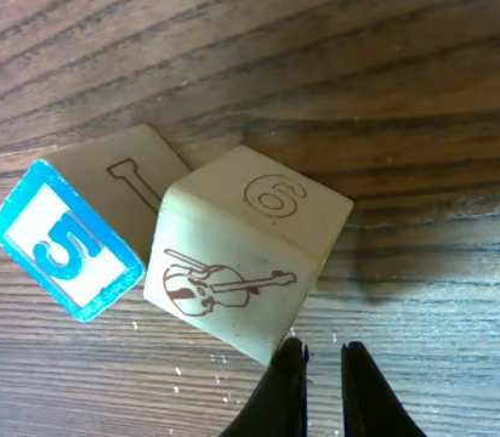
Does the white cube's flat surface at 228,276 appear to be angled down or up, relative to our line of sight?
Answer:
Down.
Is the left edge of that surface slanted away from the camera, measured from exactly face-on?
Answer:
Yes.
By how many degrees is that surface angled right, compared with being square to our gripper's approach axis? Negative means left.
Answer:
-13
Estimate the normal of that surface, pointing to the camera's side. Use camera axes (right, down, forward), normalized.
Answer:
[-0.40, 0.41, -0.82]
